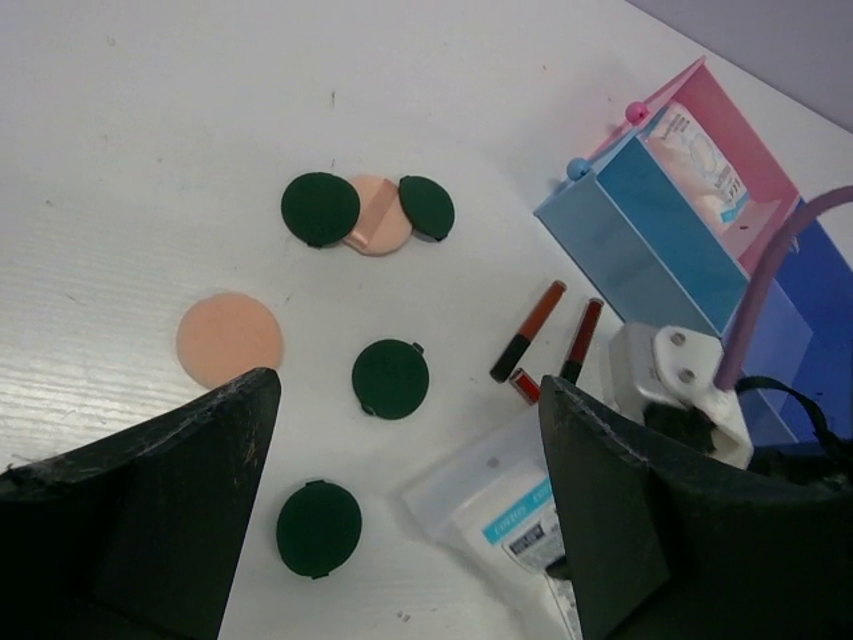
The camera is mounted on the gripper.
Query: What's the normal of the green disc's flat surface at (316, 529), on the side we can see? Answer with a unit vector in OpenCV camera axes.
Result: [0.47, -0.24, -0.85]
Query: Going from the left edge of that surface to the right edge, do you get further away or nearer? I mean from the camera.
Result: further away
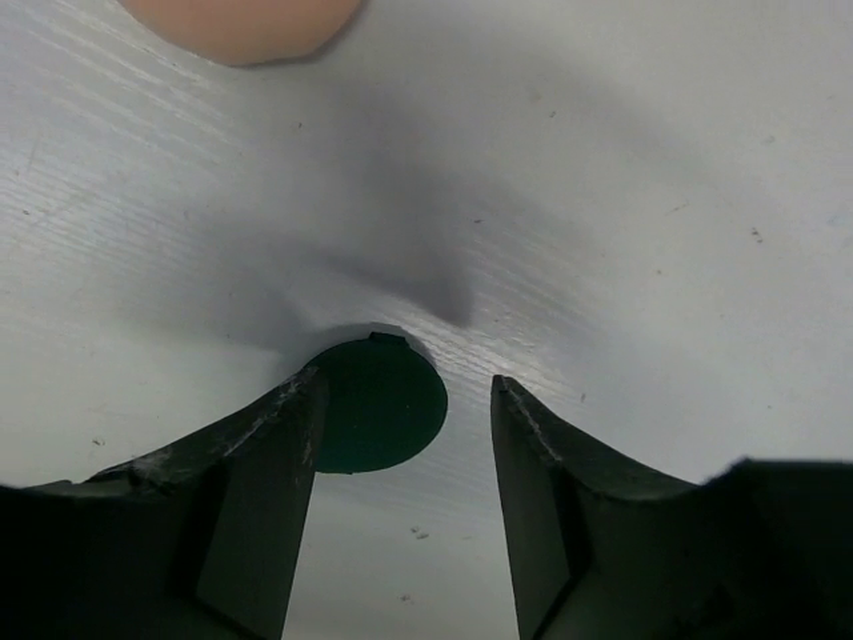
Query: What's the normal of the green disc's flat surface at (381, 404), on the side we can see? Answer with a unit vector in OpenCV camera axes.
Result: [0.19, 0.42, -0.89]
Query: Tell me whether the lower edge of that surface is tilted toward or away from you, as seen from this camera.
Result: away
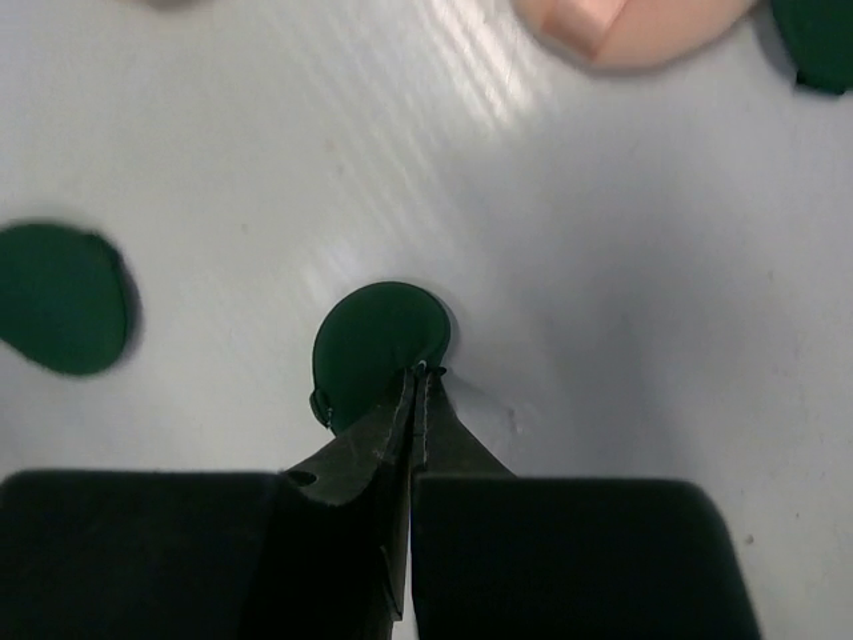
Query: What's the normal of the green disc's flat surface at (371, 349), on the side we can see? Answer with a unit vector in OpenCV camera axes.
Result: [-0.14, 0.13, -0.98]
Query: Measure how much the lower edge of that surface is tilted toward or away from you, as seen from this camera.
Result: away by 11 degrees
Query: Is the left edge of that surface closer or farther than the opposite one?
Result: farther
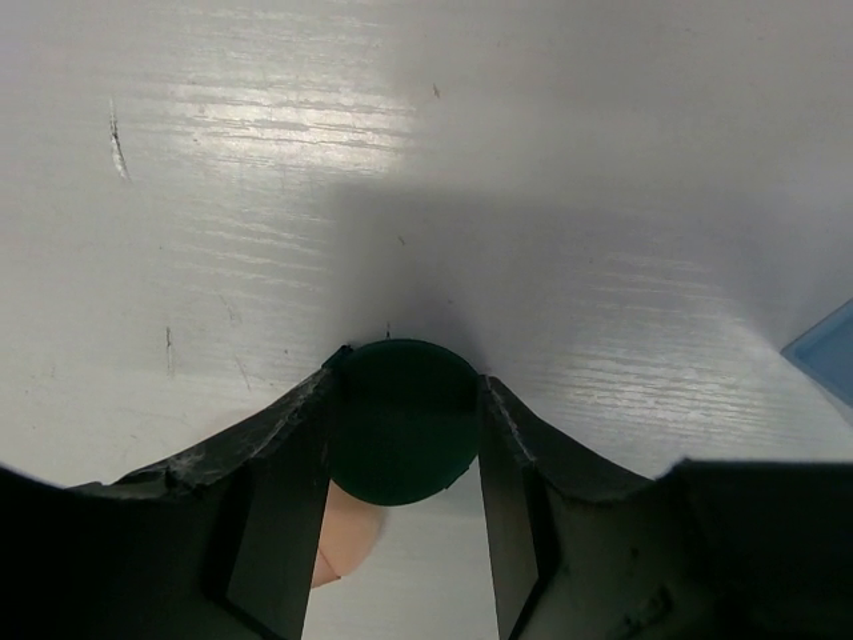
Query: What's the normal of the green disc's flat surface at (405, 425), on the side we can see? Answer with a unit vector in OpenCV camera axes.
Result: [0.05, 0.24, -0.97]
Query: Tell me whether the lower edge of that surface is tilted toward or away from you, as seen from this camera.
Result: away
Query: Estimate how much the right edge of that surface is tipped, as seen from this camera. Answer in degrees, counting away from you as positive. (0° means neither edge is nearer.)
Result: 1
